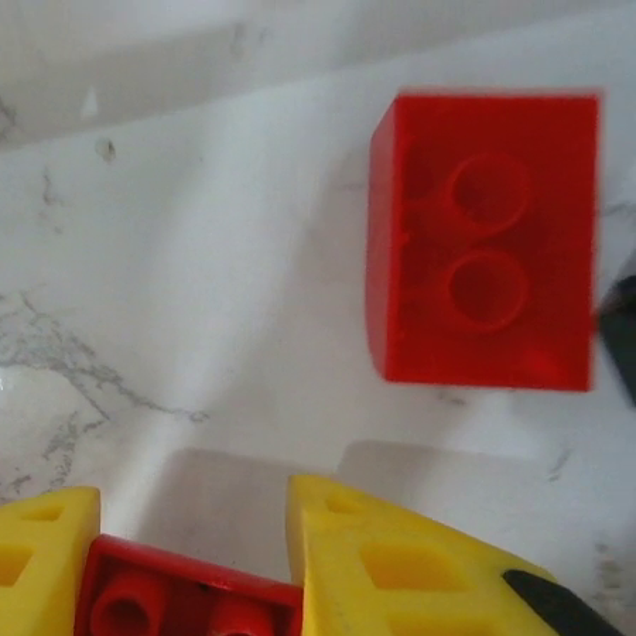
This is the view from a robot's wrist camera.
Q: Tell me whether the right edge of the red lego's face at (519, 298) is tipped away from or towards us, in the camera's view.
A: Away from us.
